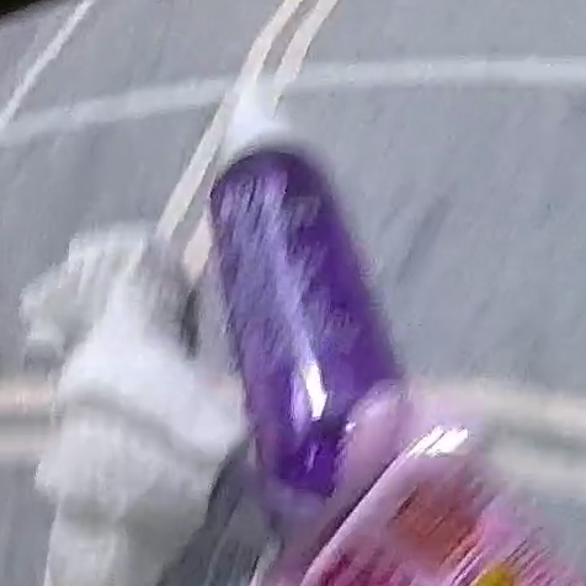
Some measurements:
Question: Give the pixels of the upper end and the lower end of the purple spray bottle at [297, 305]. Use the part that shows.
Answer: [253, 84] and [349, 527]

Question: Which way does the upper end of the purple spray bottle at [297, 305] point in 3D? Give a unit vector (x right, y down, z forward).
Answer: [-0.17, -0.73, 0.66]

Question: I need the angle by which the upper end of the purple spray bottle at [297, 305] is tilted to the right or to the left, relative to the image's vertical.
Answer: To the left by 12 degrees

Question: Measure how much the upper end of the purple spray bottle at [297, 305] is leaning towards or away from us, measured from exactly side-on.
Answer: Away from us by 45 degrees

